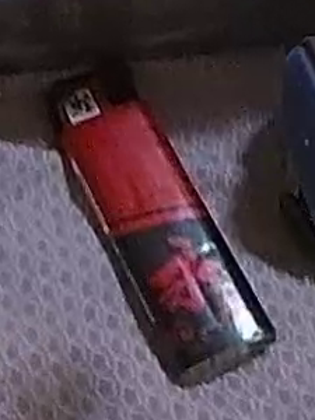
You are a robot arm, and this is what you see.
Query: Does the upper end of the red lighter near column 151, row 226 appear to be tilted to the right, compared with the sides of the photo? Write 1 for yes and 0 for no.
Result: 0
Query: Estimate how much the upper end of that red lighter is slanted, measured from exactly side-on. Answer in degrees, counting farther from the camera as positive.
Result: 18
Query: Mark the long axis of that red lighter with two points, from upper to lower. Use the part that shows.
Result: column 78, row 75 and column 226, row 374
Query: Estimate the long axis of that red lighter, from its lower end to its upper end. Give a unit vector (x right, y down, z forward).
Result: [-0.42, -0.85, 0.31]
